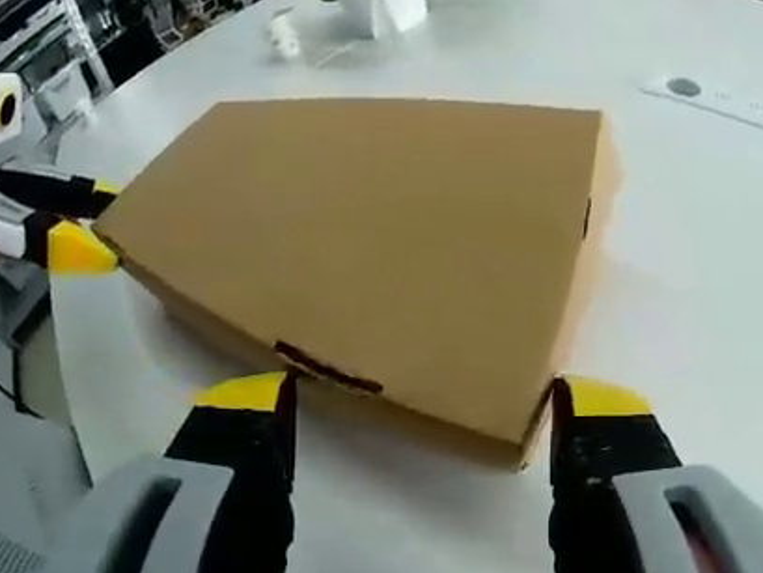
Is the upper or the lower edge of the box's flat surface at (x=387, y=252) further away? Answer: the upper edge
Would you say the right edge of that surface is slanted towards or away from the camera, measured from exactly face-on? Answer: towards the camera
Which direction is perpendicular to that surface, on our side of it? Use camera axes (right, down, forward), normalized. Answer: (-0.27, -0.56, -0.78)
